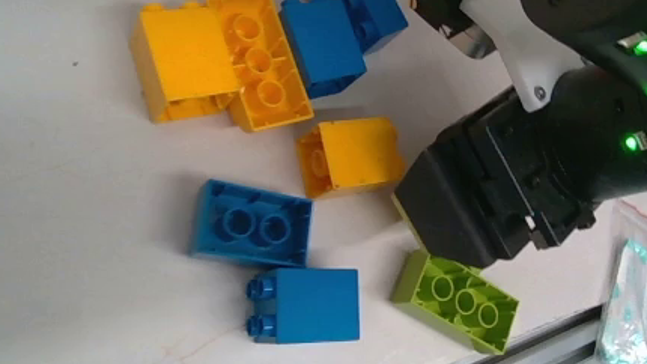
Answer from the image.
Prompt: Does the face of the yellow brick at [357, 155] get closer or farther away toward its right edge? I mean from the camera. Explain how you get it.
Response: Normal (right, down, forward): [0.38, -0.17, -0.91]
Result: farther away

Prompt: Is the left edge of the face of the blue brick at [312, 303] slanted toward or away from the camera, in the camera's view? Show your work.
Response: Normal (right, down, forward): [0.39, -0.20, -0.90]
Result: toward the camera

